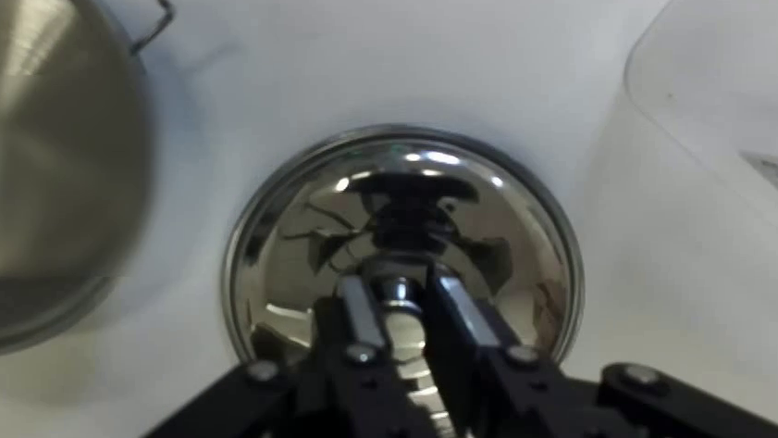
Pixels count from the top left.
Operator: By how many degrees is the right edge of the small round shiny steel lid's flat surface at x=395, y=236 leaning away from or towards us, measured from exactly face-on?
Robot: 4° away
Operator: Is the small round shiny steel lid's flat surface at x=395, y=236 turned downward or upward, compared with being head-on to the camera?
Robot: down
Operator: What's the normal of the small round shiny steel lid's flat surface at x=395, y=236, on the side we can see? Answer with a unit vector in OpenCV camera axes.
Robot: (0.06, 0.29, -0.96)
